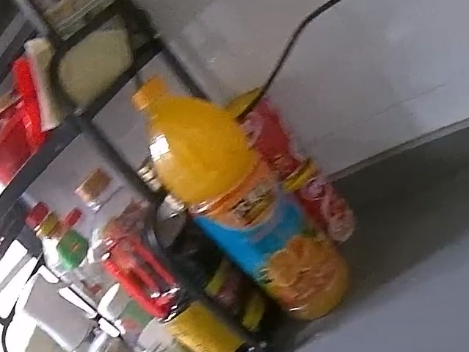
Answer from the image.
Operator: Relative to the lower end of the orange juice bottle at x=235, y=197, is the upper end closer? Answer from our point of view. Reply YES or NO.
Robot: YES
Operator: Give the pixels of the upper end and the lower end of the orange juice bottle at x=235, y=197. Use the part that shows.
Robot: x=143, y=85 and x=332, y=308
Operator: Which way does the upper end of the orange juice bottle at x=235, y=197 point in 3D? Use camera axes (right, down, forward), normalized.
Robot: x=-0.64, y=-0.74, z=-0.23
